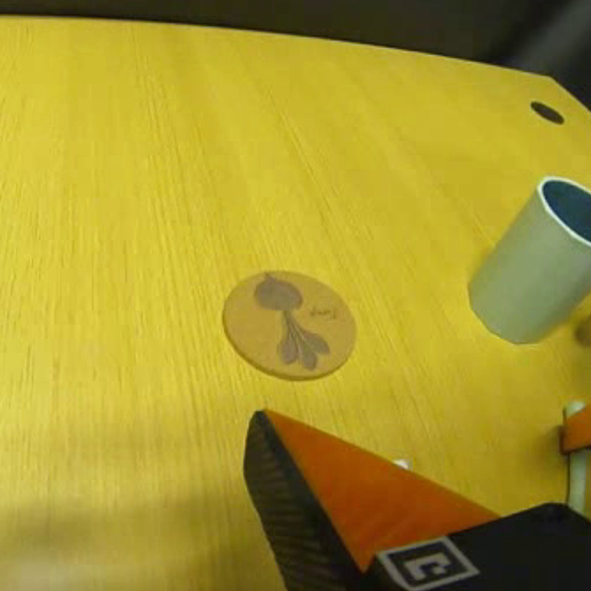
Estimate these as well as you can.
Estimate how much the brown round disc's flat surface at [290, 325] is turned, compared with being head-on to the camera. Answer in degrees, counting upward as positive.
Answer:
36
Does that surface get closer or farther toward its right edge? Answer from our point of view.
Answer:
farther
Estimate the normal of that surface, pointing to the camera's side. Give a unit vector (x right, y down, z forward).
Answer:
x=0.33, y=-0.60, z=-0.73
